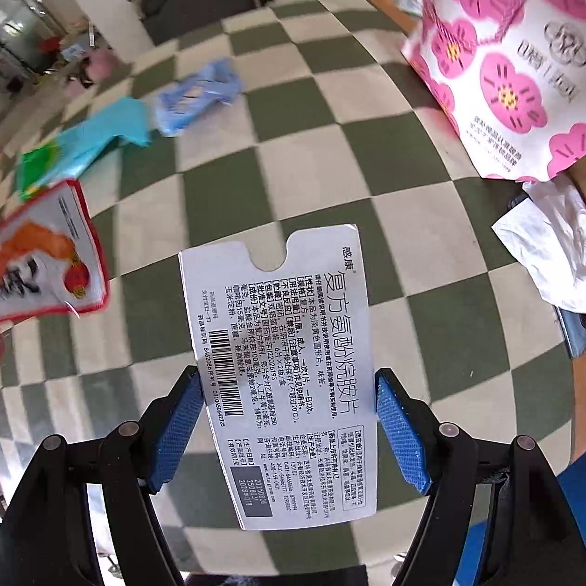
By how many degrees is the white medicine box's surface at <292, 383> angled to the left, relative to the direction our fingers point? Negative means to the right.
0
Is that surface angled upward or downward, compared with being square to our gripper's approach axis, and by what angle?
upward by 14°
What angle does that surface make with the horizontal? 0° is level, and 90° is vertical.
12°
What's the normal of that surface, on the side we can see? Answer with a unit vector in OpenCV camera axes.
(0.02, 0.00, -1.00)
